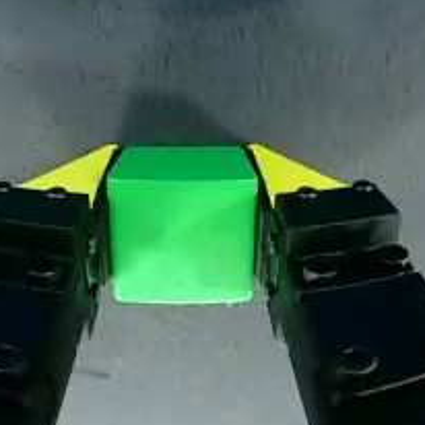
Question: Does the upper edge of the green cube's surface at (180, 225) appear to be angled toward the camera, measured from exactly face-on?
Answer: Yes

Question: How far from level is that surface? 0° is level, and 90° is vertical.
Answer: 6°

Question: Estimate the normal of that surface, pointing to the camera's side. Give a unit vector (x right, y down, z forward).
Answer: (0.05, 0.45, -0.89)

